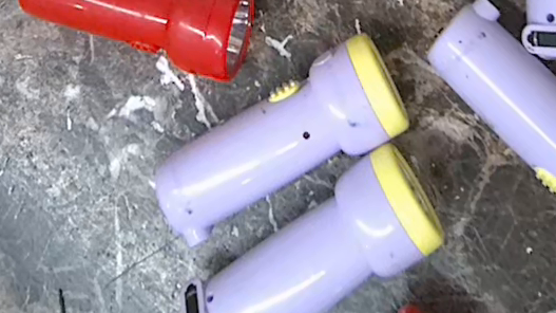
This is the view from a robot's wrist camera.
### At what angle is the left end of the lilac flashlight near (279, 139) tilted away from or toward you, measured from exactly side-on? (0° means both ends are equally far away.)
Away by 15°.

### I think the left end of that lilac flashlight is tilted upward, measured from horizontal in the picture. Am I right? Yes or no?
No.

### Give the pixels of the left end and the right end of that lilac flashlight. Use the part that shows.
(161, 210) and (390, 73)

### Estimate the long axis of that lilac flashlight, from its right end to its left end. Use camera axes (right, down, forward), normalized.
(-0.86, 0.44, 0.26)

